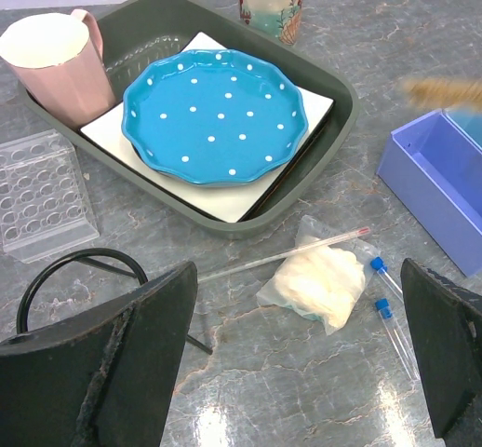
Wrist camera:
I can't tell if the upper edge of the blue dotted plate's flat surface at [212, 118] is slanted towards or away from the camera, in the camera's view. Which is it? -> away
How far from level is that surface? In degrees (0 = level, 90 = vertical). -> 5 degrees
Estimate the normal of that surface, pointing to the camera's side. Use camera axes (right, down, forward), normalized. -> (0.02, -0.45, -0.89)
